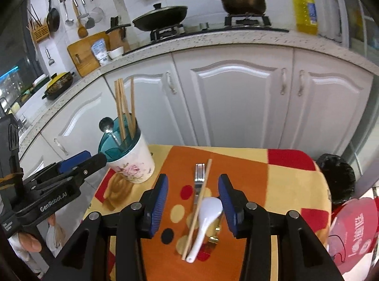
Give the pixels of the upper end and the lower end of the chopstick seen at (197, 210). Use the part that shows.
(210, 158) and (182, 259)

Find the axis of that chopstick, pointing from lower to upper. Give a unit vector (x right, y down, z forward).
(0.27, -0.68, 0.68)

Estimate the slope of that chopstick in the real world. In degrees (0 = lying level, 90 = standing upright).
3 deg

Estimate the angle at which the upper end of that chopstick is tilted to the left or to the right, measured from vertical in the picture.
to the right by 15 deg

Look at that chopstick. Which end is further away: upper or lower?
the upper end

